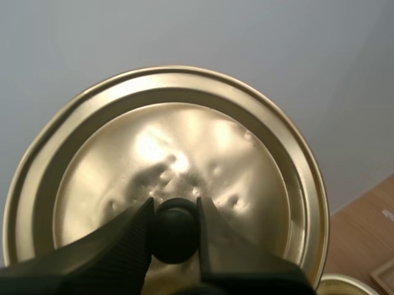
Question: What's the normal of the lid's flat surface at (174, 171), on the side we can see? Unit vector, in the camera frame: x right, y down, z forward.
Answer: x=0.04, y=-0.07, z=-1.00

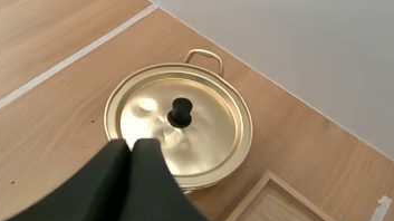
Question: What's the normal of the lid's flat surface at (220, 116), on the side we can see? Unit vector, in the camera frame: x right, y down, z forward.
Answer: x=0.14, y=-0.62, z=-0.77

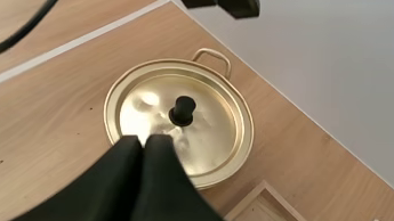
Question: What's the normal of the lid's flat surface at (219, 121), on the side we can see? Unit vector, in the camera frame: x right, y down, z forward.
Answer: x=0.24, y=-0.59, z=-0.77

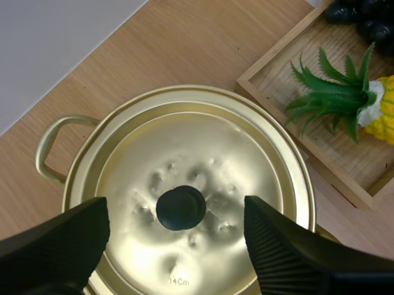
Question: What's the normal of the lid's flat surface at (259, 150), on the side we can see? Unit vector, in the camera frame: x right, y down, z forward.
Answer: x=-0.12, y=-0.17, z=-0.98

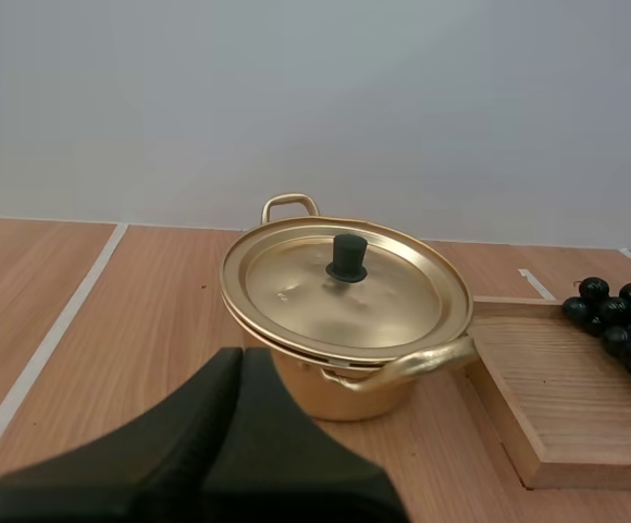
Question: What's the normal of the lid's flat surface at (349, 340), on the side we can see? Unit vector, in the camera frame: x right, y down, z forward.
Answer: x=0.12, y=-0.85, z=-0.51

